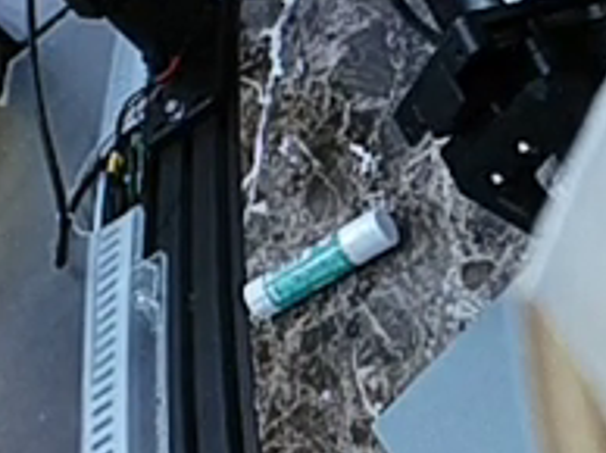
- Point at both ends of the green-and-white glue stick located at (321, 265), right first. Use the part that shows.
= (394, 222) and (248, 307)
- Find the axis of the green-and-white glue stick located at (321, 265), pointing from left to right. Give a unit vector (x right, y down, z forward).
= [0.79, -0.47, -0.40]
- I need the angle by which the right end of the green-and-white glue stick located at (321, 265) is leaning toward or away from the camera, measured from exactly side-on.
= 24 degrees toward the camera
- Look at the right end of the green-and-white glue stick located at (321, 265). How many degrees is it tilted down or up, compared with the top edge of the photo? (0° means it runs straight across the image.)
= 30 degrees up
